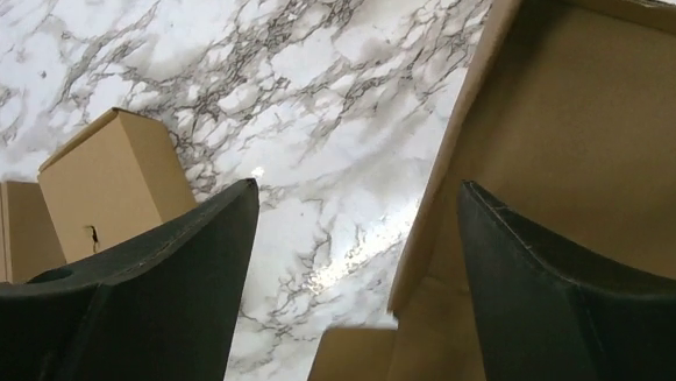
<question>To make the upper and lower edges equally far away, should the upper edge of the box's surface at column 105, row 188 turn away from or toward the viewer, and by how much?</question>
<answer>Turn it 7° toward the viewer</answer>
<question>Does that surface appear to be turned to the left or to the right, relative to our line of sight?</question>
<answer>To the left</answer>
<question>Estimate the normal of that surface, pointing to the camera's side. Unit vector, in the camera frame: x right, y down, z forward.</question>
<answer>x=-0.34, y=-0.06, z=-0.94</answer>
